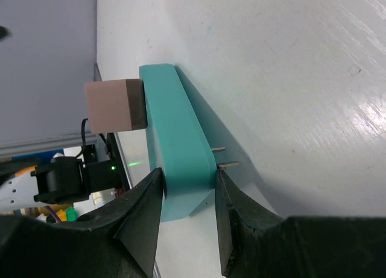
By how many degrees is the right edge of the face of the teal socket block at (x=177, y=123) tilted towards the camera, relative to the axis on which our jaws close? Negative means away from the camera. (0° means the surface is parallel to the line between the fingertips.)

-7

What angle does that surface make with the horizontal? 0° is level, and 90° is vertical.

82 degrees

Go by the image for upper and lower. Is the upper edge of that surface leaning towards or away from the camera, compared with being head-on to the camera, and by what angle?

48 degrees away from the camera

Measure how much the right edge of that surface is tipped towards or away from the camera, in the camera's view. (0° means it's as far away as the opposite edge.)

4 degrees away from the camera

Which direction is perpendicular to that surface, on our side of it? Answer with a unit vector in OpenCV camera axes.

[0.09, -0.70, -0.71]

